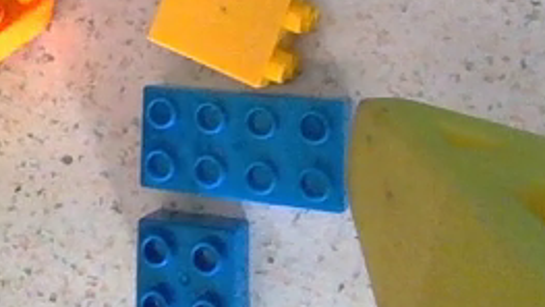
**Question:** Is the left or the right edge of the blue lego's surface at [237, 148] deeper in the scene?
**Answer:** left

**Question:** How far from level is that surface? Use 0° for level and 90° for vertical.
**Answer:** 2 degrees

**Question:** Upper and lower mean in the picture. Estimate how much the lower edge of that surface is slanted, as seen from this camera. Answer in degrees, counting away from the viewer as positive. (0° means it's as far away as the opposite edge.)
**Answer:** 6

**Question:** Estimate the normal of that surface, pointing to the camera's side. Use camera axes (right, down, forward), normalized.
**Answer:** [-0.19, 0.10, -0.98]

